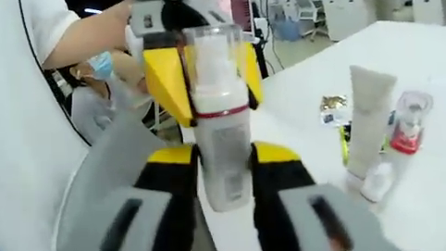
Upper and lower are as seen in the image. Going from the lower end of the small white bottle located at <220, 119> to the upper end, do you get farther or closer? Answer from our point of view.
closer
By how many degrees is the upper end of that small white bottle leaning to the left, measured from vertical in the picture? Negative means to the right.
6
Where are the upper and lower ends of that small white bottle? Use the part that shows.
<212, 25> and <231, 210>
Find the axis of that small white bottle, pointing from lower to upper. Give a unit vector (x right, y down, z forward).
[-0.08, -0.84, -0.54]
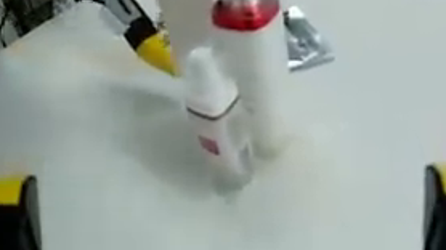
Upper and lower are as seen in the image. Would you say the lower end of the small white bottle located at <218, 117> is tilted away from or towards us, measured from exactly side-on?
away
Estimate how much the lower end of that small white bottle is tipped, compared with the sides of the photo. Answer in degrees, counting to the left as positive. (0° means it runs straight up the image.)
-19
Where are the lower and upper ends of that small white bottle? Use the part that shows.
<242, 186> and <195, 48>
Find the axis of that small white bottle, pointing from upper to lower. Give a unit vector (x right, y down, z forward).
[0.24, 0.75, 0.62]
